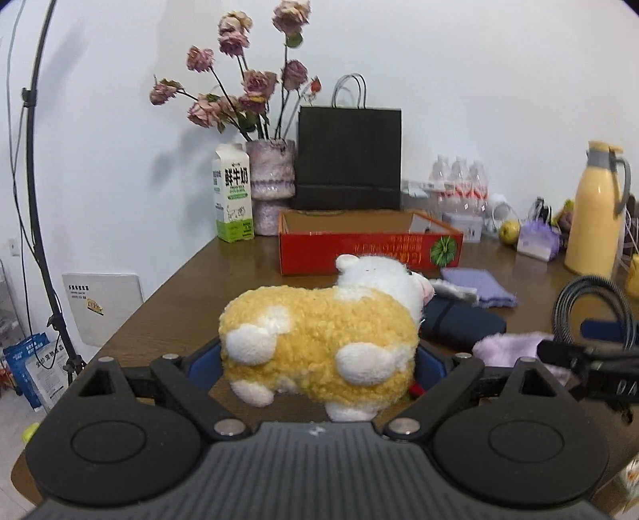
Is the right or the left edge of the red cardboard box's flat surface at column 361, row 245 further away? Right
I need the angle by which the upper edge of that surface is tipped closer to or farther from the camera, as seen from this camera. 19° closer
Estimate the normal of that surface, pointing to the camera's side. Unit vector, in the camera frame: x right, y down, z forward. [0.12, 0.36, -0.92]
